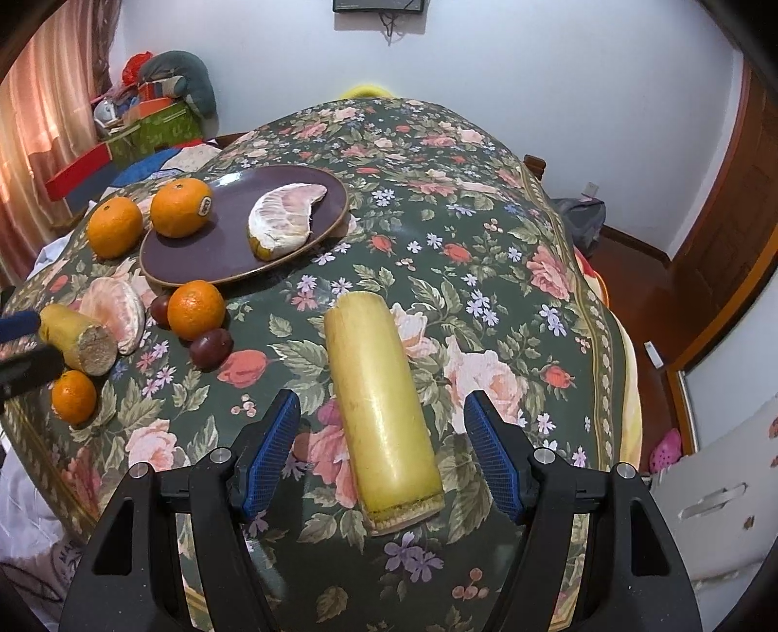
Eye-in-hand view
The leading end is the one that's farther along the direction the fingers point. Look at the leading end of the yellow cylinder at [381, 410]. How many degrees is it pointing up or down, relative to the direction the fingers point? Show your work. Ends: upper [349, 292]; lower [415, 526]
Axis, lower to upper (right, down, forward): (-0.27, -0.78, 0.56)
Fingers: (-0.03, -0.24, 0.97)
Result: 40 degrees up
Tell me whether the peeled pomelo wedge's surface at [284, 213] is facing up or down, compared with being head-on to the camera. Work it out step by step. Normal (right, down, forward): (0.27, -0.66, -0.70)
Result: up
